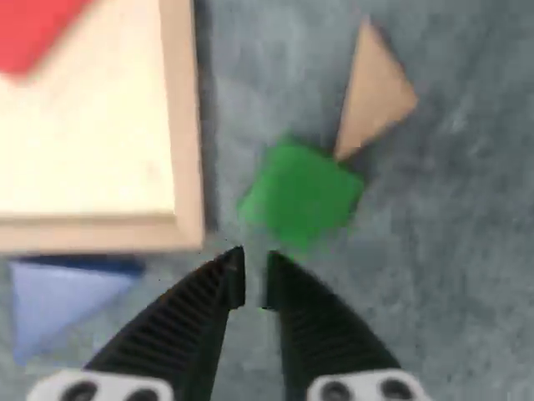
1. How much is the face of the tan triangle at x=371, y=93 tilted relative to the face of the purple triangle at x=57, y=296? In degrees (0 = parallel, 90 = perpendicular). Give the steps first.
Normal (right, down, forward): [-0.01, 0.22, -0.97]
Other normal: [0.01, 0.37, -0.93]
Result: 9°
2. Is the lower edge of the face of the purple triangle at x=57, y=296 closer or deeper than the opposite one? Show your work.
Normal (right, down, forward): [0.01, 0.37, -0.93]
Result: deeper
